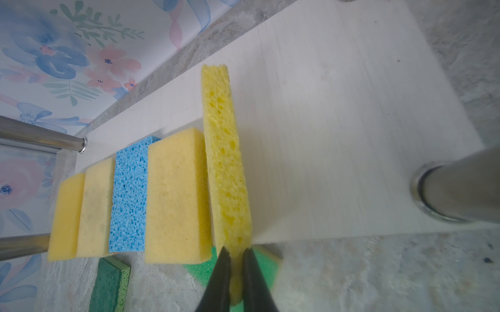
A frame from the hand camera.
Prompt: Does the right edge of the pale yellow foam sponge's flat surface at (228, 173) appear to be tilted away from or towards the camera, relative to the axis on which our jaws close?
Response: away from the camera

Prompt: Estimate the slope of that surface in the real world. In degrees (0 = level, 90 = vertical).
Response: 43 degrees

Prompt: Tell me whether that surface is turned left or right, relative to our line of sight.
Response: right

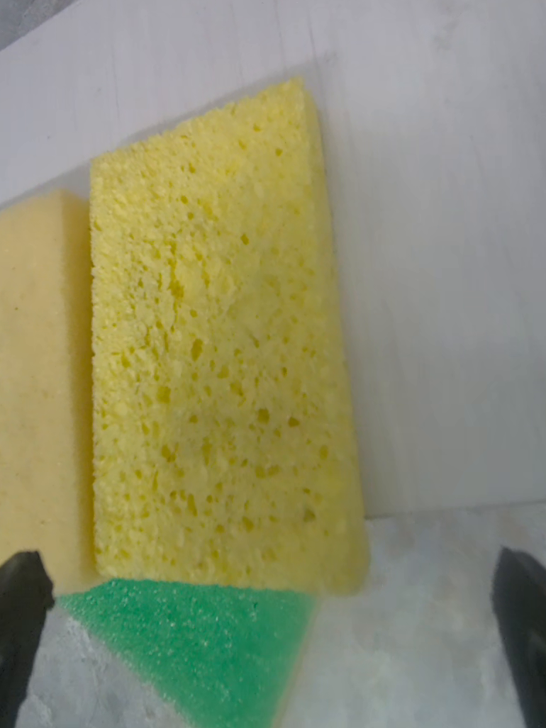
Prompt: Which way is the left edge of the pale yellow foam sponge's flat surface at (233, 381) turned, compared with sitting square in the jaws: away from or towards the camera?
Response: away from the camera

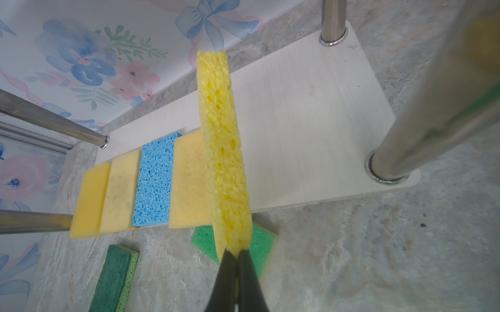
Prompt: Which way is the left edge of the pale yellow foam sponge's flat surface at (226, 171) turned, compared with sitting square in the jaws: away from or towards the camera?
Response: towards the camera

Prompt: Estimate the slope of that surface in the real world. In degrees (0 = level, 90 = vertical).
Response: 37 degrees

